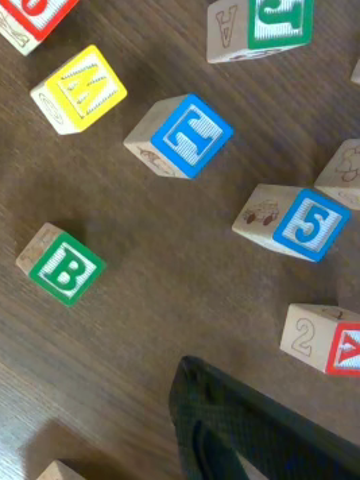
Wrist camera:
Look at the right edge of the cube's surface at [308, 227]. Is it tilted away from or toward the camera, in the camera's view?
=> away
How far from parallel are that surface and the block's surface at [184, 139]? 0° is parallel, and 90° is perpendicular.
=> 1 deg
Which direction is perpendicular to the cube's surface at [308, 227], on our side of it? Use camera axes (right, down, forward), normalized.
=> [0.48, 0.18, -0.86]
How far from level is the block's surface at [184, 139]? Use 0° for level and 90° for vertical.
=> 0 deg
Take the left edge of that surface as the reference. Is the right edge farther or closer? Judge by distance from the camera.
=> farther
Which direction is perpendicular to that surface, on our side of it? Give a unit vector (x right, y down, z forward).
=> [0.50, 0.18, -0.85]
